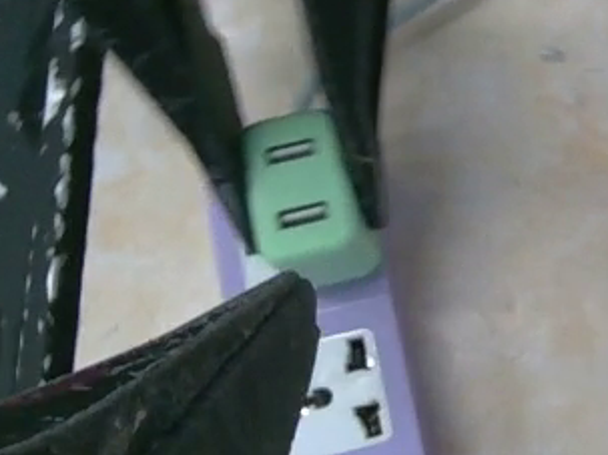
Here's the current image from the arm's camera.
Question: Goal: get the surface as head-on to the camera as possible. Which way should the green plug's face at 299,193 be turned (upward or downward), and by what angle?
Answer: turn it down by 15°

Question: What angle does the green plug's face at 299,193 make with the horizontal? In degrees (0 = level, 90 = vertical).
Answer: 3°

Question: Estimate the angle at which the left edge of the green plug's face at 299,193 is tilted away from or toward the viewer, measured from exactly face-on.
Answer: away by 16°

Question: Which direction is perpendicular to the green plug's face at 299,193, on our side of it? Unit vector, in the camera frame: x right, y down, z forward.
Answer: x=-0.26, y=-0.21, z=-0.94

